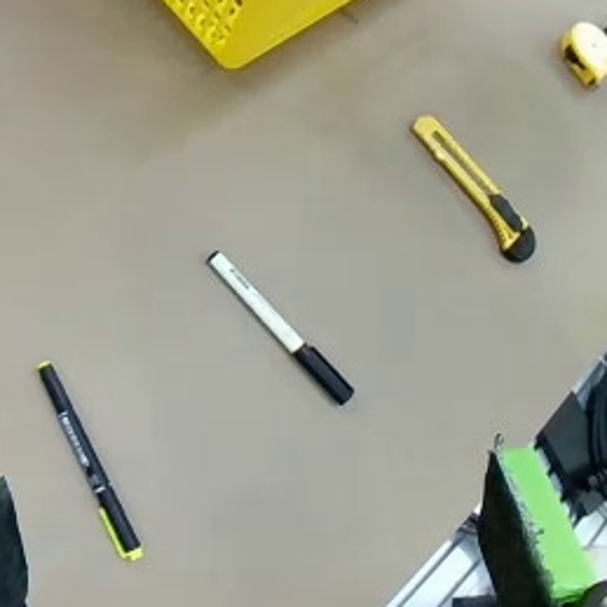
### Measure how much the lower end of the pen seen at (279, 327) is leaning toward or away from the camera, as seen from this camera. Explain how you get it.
Ends: lower (347, 399); upper (210, 255)
Axis, upper to lower (right, down, forward): x=0.69, y=0.72, z=0.01
Result: 1° away from the camera.

